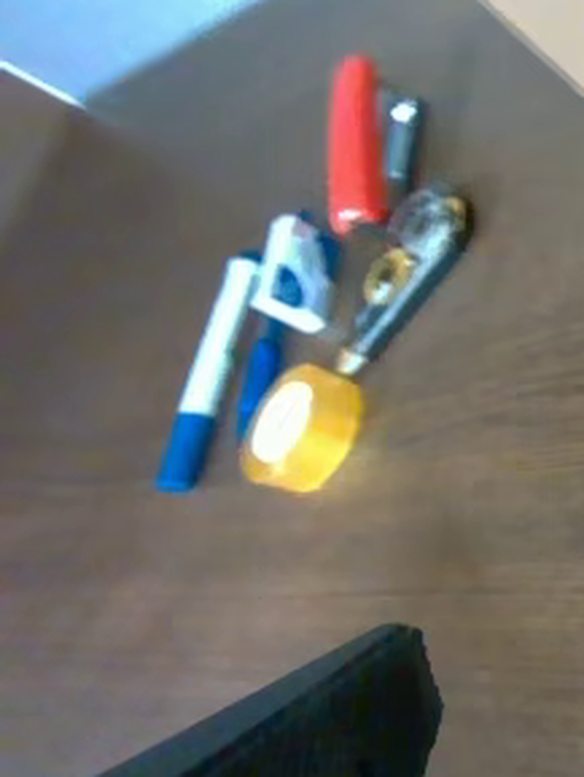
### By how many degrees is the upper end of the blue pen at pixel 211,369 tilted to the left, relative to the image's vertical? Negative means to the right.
-17

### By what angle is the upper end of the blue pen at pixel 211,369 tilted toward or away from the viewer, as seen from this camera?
18 degrees away.

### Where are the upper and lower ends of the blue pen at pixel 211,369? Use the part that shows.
247,252 and 173,491

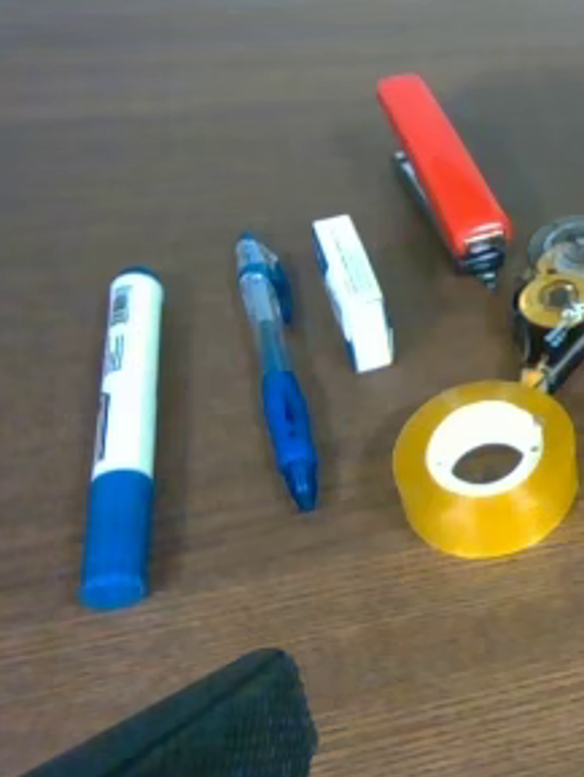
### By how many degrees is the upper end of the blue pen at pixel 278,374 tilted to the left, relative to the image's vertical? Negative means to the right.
10

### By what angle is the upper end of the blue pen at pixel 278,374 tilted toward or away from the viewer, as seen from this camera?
50 degrees away.

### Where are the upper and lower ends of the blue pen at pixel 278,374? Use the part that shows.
253,234 and 304,510

